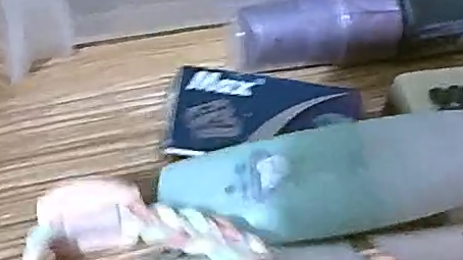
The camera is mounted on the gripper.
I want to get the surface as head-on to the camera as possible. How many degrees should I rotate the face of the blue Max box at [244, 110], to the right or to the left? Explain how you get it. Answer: Normal (right, down, forward): (0.09, -0.60, -0.80)
Result: turn it 8° left
